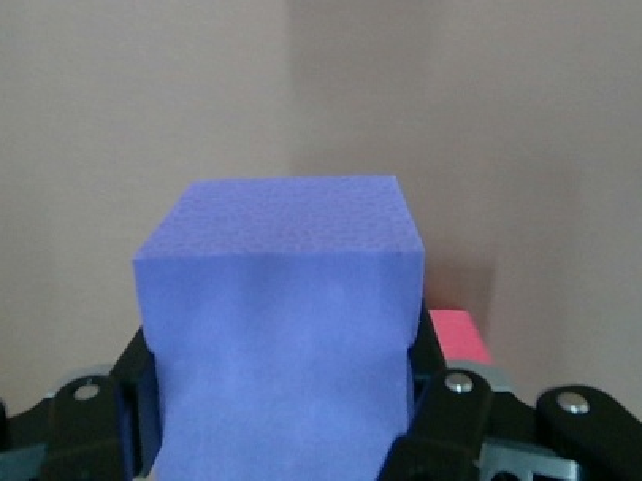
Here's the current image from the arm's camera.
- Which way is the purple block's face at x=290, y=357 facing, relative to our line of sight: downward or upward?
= downward
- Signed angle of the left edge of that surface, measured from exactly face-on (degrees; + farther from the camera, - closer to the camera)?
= 4
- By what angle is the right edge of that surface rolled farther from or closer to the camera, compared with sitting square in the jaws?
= 0°
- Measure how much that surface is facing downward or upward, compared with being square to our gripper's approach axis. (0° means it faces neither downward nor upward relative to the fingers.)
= 0°
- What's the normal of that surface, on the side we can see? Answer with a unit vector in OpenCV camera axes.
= x=-0.01, y=0.34, z=-0.94
